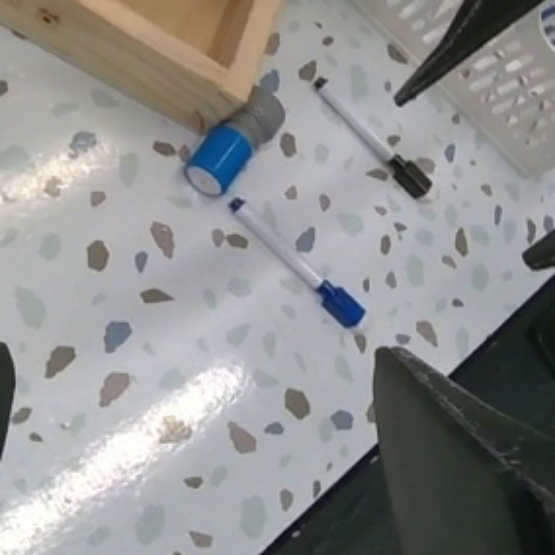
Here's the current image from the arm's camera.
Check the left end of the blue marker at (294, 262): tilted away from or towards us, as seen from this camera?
towards
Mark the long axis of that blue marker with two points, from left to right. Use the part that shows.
(231, 202) and (359, 322)
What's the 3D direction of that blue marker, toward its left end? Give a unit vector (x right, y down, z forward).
[-0.71, -0.66, -0.24]
